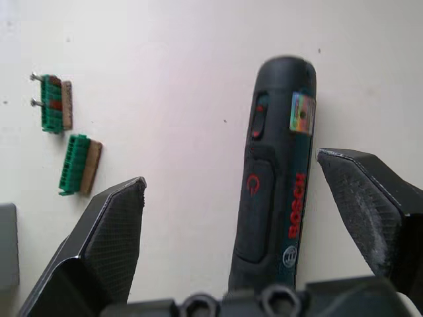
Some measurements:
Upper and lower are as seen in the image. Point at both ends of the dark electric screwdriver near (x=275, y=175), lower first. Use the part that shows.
(x=264, y=299) and (x=284, y=56)
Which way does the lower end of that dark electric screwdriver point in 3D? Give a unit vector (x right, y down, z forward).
[-0.09, 1.00, -0.03]
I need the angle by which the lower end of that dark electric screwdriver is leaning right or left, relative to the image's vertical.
5 deg left
